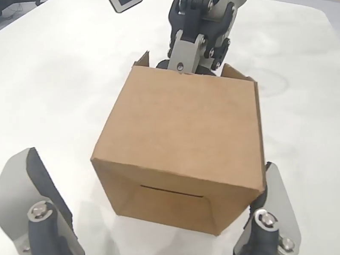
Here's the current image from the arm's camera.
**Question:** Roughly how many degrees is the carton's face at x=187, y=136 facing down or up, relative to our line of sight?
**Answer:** 40 degrees up

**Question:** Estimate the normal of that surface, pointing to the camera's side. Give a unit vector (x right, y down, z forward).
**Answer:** (0.05, -0.67, -0.74)

